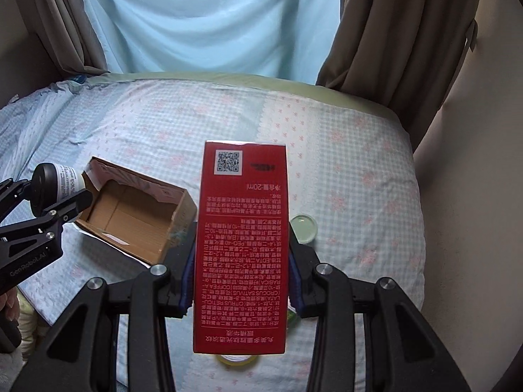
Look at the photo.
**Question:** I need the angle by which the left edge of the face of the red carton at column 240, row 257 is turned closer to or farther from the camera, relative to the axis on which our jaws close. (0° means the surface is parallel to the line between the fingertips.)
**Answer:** 0 degrees

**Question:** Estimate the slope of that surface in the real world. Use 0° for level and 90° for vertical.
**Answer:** 12 degrees

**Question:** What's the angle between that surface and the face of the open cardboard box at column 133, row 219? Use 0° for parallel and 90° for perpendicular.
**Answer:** 10 degrees

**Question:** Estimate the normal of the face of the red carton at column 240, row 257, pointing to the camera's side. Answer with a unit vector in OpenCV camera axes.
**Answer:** [0.10, -0.24, -0.97]

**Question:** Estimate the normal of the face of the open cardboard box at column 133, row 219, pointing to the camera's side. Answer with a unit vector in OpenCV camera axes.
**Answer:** [0.04, -0.40, -0.91]

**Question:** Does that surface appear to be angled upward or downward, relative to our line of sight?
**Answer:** Up

